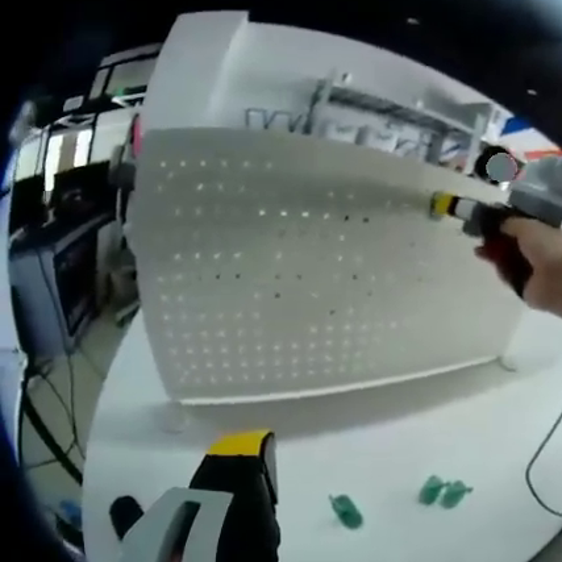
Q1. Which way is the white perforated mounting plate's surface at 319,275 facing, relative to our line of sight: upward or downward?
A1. down

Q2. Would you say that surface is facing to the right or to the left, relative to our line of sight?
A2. right

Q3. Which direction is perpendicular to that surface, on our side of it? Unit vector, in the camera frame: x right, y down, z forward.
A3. (0.10, 0.39, -0.92)

